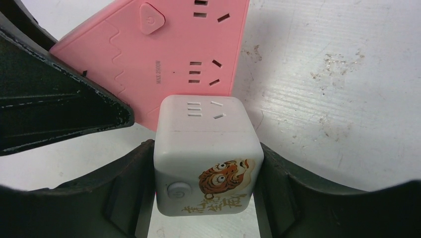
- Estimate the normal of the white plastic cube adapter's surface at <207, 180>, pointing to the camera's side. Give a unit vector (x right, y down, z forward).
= x=0.09, y=0.51, z=-0.86
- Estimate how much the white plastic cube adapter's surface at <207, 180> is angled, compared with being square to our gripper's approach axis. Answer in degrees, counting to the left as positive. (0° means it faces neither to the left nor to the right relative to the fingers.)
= -5
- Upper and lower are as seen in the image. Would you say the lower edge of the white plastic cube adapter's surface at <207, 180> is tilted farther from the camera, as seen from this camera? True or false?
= true
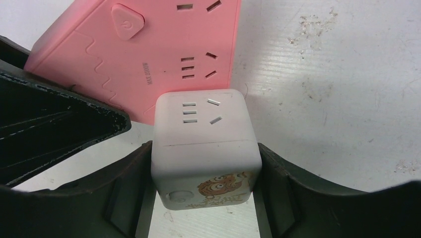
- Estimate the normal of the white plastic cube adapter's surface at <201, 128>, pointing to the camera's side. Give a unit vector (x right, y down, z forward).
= x=0.01, y=-0.66, z=-0.76
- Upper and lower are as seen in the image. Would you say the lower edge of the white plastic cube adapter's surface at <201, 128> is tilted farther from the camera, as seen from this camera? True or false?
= false
